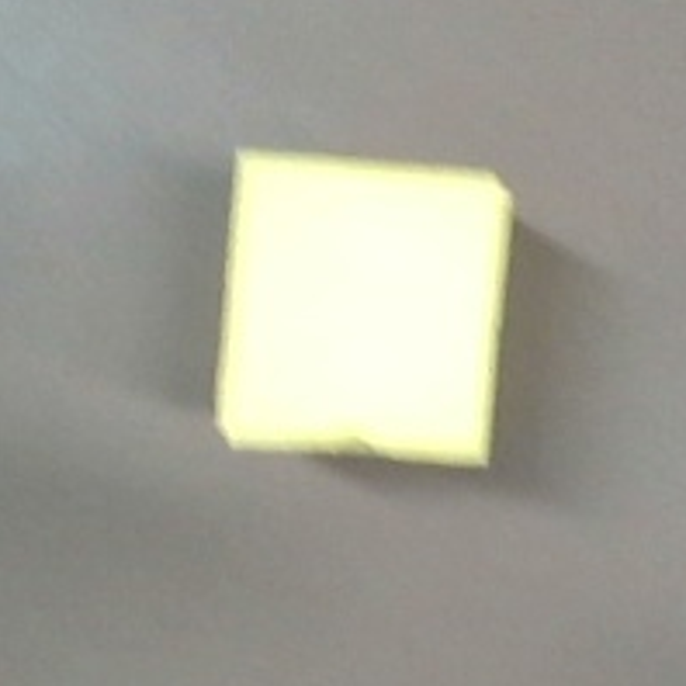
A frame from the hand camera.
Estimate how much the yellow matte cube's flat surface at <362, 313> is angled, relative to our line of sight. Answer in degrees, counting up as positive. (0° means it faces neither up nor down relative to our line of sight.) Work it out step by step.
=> Normal (right, down, forward): (-0.11, 0.00, -0.99)
Result: 1
